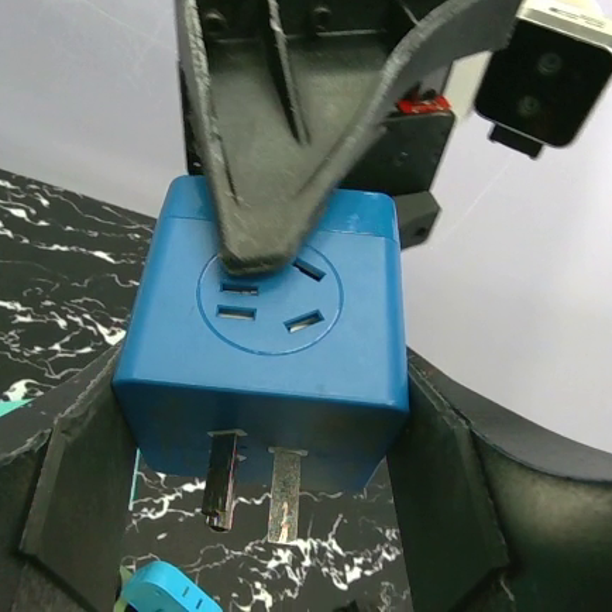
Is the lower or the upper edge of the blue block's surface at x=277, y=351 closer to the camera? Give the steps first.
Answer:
Normal (right, down, forward): x=0.08, y=-0.52, z=-0.85
Result: the lower edge
